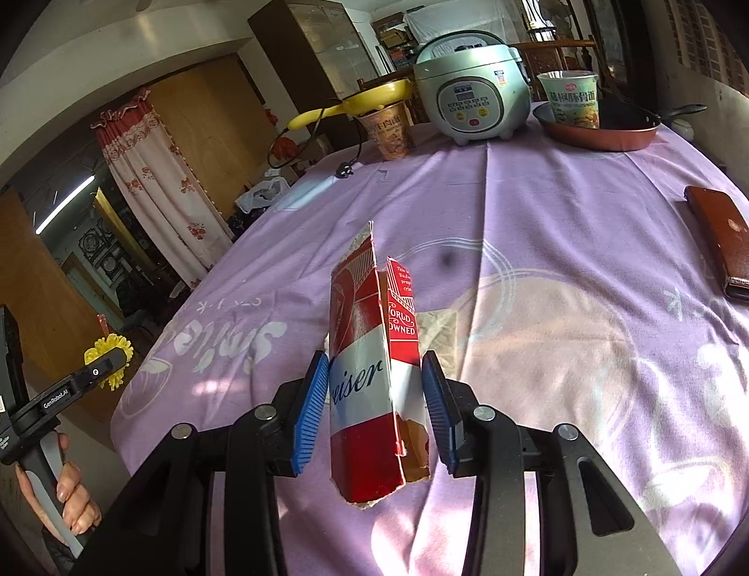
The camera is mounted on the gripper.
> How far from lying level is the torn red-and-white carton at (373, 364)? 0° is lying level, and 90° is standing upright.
11 degrees
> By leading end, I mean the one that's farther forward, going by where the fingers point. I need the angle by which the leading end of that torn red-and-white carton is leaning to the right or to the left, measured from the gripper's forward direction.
Left by 6 degrees
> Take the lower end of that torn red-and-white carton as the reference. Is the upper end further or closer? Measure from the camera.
Further
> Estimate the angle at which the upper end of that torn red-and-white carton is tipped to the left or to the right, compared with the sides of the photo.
Left by 5 degrees
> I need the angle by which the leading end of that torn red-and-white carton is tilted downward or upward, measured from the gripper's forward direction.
Up by 36 degrees
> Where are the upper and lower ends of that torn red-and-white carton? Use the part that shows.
(362, 222) and (385, 503)
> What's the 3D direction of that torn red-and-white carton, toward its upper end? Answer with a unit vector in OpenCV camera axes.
x=-0.07, y=-0.78, z=0.62
